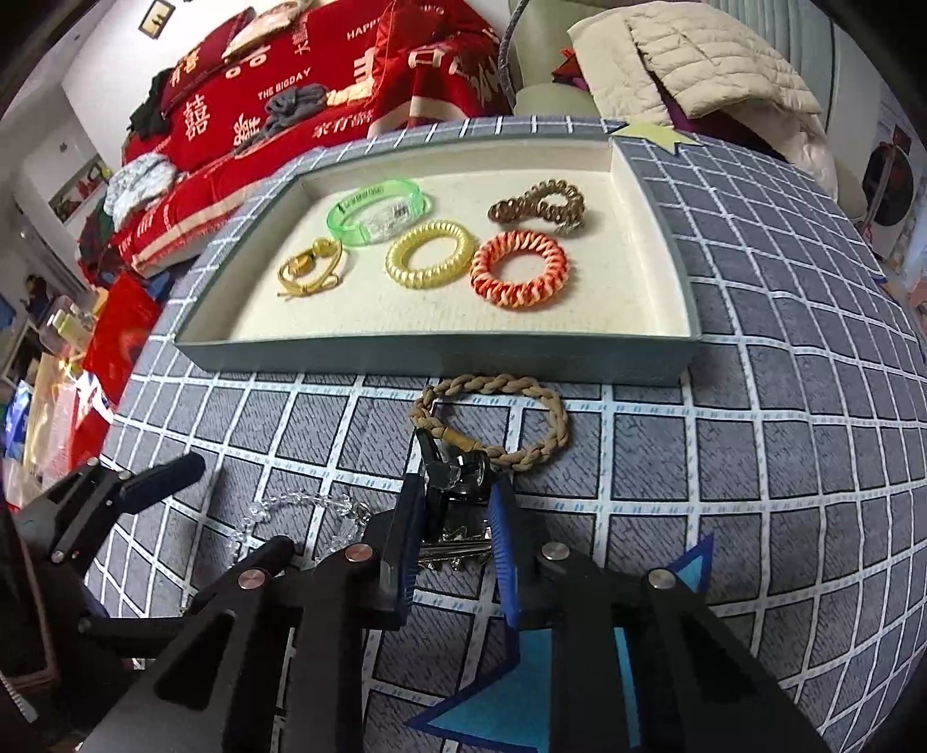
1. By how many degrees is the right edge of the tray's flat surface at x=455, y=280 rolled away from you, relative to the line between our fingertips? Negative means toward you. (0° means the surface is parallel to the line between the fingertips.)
-11
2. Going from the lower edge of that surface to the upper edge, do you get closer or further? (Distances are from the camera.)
further
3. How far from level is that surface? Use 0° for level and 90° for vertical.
1 degree
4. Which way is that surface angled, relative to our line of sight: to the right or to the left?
left
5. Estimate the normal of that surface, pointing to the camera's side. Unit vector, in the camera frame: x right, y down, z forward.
x=-0.16, y=-0.52, z=-0.84
